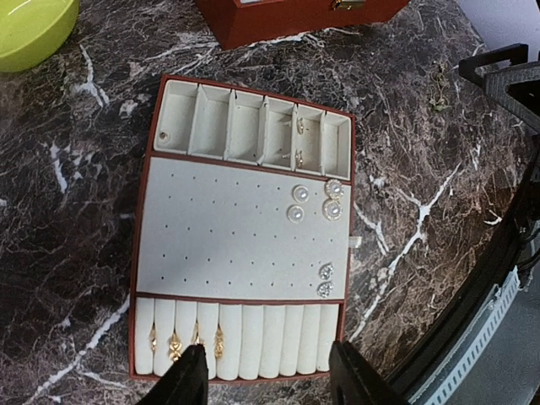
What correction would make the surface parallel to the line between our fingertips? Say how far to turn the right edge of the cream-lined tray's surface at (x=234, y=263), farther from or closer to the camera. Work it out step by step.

Normal (right, down, forward): (0.31, -0.11, -0.94)
Line between the fingertips: (1.00, -0.02, 0.01)
Result: Turn it 18° closer to the camera

